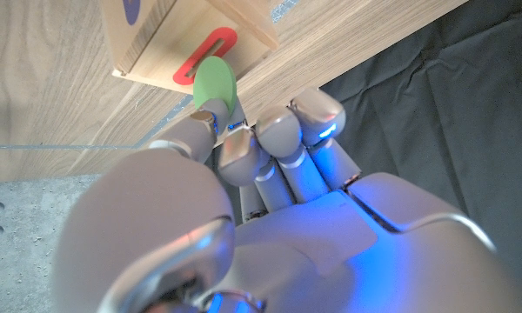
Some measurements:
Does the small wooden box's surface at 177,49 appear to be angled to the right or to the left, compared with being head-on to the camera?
to the right
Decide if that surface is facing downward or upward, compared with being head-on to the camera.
downward
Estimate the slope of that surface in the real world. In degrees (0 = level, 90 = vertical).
3°
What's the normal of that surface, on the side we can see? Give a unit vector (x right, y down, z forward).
[0.31, 0.93, -0.19]
